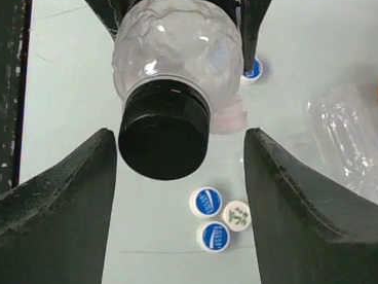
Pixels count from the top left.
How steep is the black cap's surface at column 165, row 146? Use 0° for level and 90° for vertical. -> 45°
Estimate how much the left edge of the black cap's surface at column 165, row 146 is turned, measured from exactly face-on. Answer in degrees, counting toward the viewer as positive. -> -3
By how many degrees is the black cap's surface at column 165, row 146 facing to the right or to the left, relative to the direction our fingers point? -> Left by 1°
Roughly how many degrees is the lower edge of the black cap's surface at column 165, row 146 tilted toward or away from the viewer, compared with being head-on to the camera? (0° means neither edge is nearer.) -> Away by 35°
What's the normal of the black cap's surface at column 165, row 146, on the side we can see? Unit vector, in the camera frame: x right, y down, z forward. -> x=0.00, y=0.56, z=-0.83
